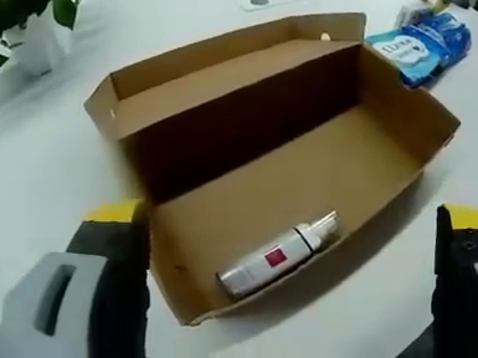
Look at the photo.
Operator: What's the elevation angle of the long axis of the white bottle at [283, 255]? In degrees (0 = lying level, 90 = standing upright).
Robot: 3 degrees
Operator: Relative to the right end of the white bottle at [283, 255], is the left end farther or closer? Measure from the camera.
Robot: closer
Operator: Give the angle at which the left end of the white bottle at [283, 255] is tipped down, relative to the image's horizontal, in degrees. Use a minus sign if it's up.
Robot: 31
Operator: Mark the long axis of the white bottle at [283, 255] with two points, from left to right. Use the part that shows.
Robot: [224, 287] and [339, 217]
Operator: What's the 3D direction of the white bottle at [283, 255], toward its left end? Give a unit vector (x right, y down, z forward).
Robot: (-0.88, 0.45, -0.18)
